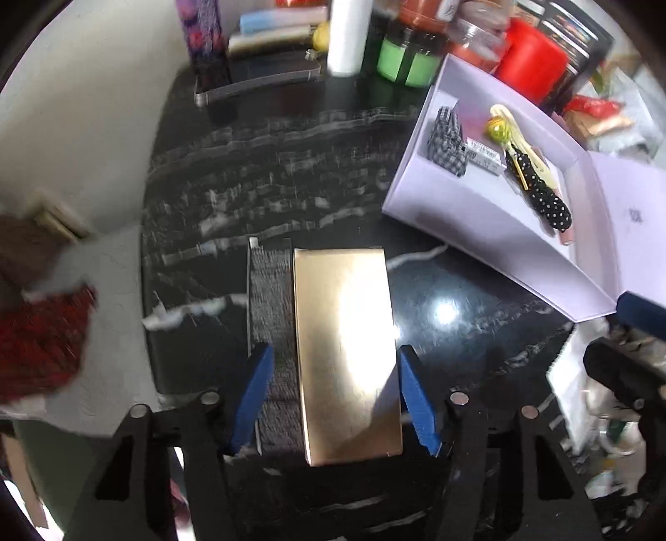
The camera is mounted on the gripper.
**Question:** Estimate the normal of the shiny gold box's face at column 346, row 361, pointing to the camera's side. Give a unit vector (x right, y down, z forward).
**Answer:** [0.04, -0.32, -0.95]

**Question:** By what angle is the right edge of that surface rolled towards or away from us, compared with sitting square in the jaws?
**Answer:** 1 degree away

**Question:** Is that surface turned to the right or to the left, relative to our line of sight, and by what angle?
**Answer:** 5 degrees right

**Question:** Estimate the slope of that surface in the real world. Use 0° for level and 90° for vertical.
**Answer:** 2 degrees

